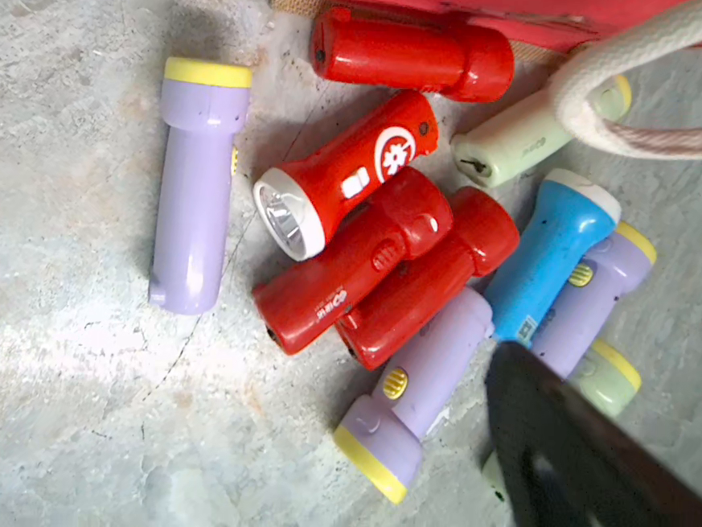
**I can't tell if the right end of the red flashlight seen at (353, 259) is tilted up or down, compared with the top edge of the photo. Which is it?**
Up

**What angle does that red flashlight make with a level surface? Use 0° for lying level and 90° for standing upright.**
4°

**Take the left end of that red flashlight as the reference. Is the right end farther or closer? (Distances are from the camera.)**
Farther

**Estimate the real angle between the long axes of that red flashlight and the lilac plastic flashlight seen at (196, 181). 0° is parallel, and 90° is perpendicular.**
53°

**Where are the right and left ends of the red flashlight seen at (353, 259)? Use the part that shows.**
(438, 188) and (268, 330)

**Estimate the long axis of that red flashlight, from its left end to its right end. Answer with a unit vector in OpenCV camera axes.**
(0.77, -0.60, 0.21)

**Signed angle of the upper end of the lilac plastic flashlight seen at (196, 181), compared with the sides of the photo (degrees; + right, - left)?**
7

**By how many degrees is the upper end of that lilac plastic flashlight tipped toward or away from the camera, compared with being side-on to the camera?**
Toward by 20°

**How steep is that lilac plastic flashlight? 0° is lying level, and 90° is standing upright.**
8°

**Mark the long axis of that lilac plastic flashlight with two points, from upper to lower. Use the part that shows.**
(211, 61) and (179, 313)

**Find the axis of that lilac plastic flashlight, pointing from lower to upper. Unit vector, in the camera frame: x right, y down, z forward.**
(0.19, -0.90, -0.39)

